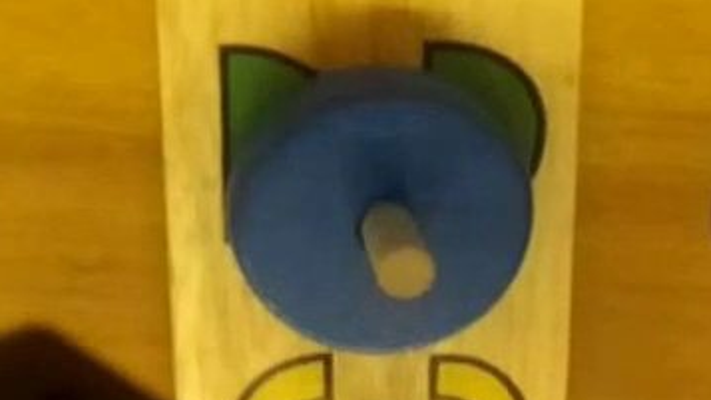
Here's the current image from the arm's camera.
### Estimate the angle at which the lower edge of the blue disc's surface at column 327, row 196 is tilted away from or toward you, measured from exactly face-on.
away by 25 deg

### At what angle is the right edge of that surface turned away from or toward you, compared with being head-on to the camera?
away by 7 deg

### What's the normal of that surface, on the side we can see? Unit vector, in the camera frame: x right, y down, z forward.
x=0.12, y=0.43, z=-0.90

